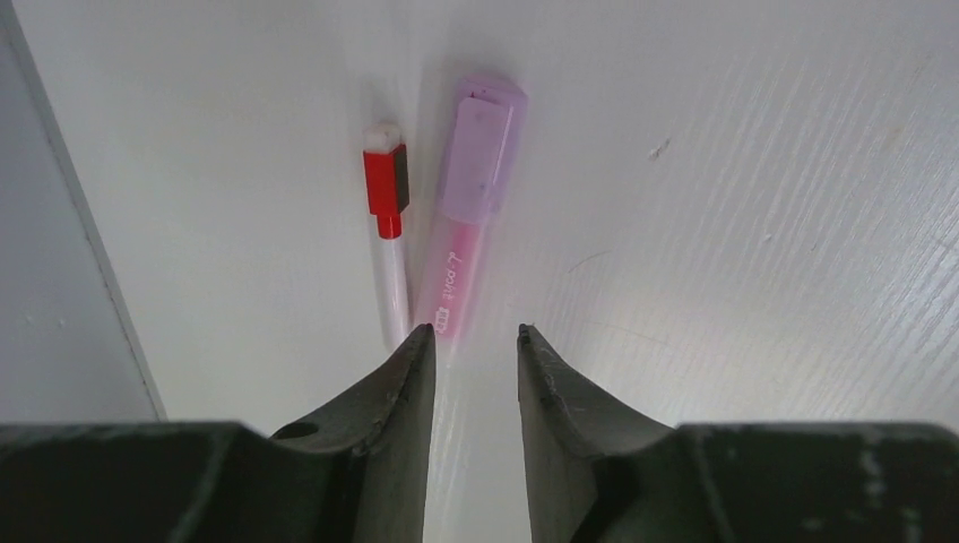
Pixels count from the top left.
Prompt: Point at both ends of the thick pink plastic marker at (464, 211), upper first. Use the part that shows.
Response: (497, 79) and (434, 336)

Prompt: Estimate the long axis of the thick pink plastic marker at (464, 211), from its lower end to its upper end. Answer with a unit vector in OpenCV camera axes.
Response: [0.23, -0.79, -0.56]

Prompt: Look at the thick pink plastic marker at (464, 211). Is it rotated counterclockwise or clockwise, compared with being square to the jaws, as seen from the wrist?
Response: Clockwise

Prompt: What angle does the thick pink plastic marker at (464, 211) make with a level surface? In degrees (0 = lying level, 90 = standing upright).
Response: 0°

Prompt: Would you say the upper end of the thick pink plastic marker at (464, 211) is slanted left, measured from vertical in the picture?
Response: No

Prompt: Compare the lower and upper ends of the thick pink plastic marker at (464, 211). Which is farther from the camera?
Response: Lower

